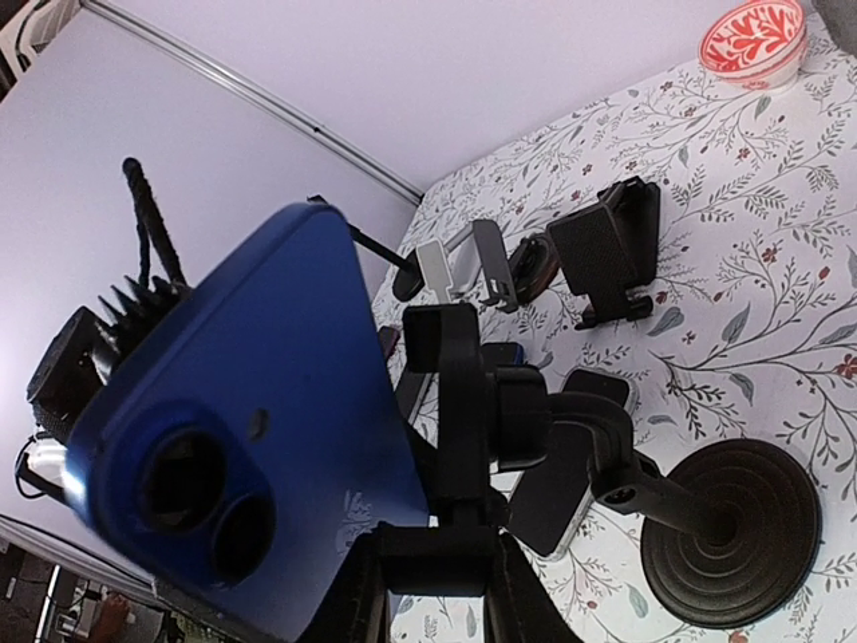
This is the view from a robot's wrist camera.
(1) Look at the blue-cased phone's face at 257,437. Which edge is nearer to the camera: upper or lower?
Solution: Upper.
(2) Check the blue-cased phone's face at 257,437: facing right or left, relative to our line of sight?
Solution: Right.
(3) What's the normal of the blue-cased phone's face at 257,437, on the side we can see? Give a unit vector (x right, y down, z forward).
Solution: x=0.93, y=0.10, z=-0.34
